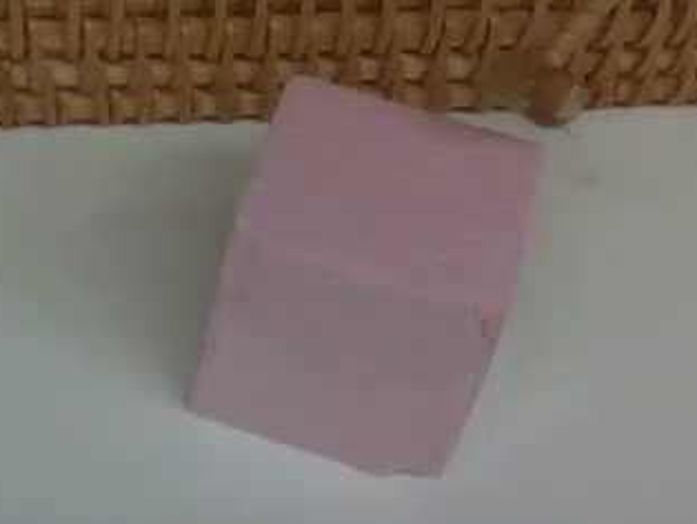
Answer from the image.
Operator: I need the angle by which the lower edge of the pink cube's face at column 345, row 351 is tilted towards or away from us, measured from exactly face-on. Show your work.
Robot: Normal (right, down, forward): x=-0.17, y=0.65, z=-0.74
Result: away from us by 44°
